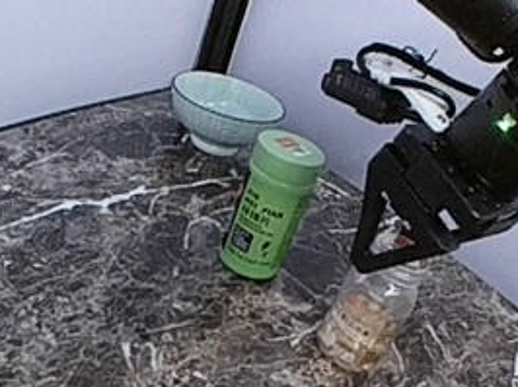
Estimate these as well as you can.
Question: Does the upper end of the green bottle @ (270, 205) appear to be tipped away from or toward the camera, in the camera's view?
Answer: Toward

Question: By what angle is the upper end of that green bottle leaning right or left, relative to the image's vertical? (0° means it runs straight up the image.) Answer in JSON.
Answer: {"direction": "right", "degrees": 21}

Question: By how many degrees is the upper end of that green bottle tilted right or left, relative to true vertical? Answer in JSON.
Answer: {"direction": "none", "degrees": 0}

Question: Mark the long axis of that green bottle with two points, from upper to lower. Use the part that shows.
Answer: (296, 135) and (243, 276)

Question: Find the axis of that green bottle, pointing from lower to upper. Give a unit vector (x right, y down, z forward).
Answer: (0.31, -0.84, -0.45)

